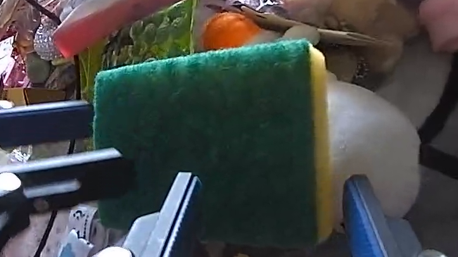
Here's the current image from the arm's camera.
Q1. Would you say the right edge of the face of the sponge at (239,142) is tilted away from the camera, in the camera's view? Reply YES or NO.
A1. NO

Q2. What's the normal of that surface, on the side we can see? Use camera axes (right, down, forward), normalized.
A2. [-0.49, -0.02, -0.87]

